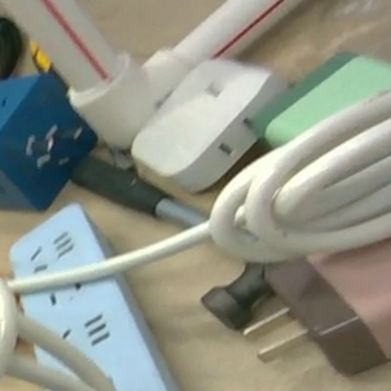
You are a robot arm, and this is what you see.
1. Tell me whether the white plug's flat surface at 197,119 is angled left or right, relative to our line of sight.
Left
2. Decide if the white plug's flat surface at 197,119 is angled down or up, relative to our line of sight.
Up
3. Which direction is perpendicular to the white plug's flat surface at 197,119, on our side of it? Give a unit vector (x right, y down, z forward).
x=-0.63, y=-0.56, z=-0.54
